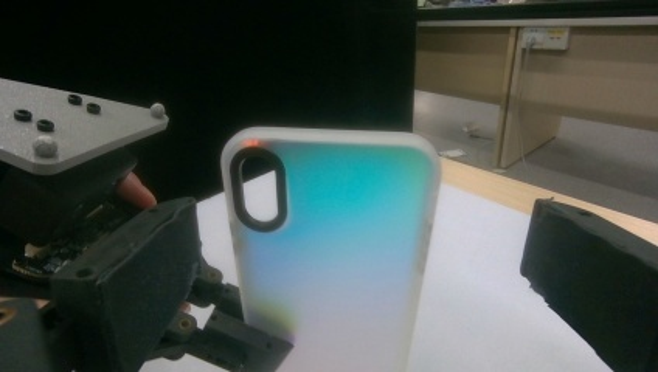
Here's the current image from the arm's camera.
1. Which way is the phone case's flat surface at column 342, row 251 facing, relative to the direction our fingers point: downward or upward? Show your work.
Normal (right, down, forward): x=-0.08, y=0.46, z=-0.89
Fingers: x=0.00, y=-0.31, z=0.95
Result: Down
